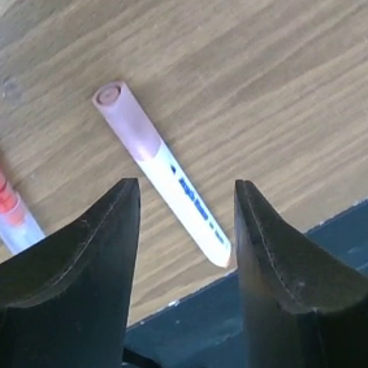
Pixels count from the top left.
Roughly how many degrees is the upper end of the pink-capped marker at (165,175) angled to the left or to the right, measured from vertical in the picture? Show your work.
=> Ends: upper (104,85); lower (227,265)
Result: 34 deg to the left
